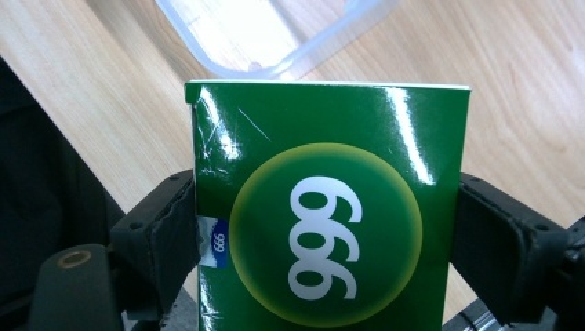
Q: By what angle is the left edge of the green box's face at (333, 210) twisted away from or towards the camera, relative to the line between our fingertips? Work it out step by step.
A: Normal (right, down, forward): x=-0.05, y=0.15, z=-0.99
Line between the fingertips: x=1.00, y=0.01, z=0.01
Result: away by 3°
